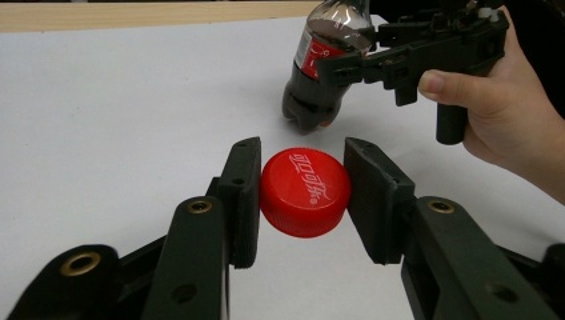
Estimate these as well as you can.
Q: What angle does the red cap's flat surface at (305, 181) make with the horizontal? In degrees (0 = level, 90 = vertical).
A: 12°
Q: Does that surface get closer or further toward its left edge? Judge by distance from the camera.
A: closer
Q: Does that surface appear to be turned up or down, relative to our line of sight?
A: up
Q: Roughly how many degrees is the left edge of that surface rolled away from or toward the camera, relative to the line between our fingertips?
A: 5° toward the camera
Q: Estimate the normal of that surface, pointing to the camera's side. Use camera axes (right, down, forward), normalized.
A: [0.09, -0.66, -0.75]
